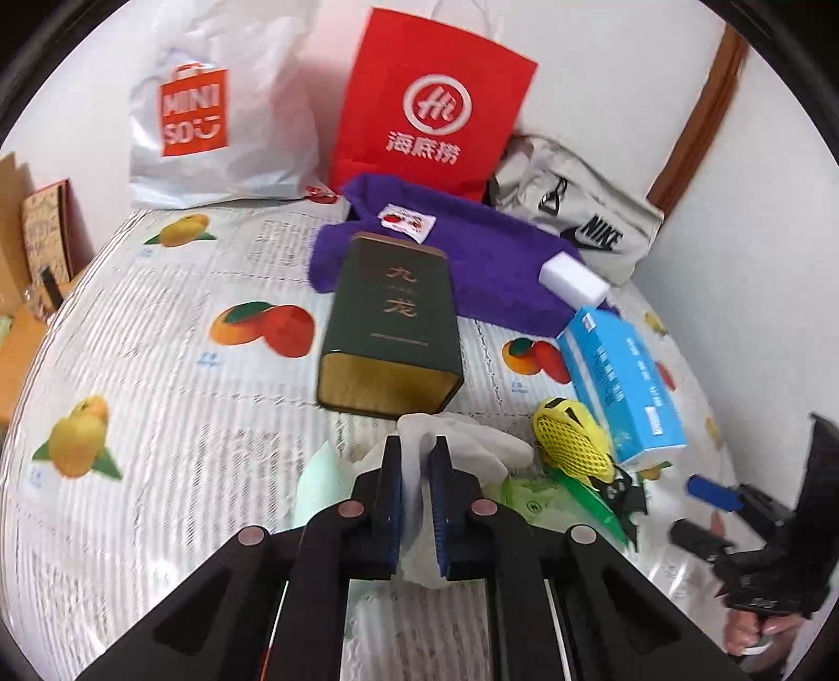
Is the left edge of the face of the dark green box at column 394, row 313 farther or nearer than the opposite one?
Nearer.

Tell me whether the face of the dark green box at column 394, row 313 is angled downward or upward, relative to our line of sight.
Upward.

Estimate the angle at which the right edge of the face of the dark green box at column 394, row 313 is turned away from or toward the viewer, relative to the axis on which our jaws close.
Away from the viewer by 15 deg.

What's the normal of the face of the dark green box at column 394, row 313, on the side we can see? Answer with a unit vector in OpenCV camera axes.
(0.29, -0.63, -0.72)

